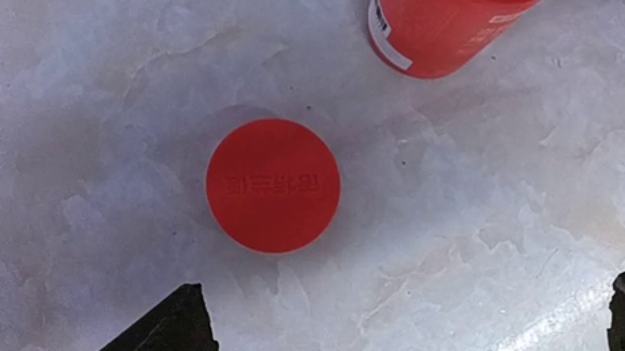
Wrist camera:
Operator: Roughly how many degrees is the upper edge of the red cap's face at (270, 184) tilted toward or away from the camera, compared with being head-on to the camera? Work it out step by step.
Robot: Normal (right, down, forward): (0.07, -0.05, -1.00)
Result: 1° away from the camera
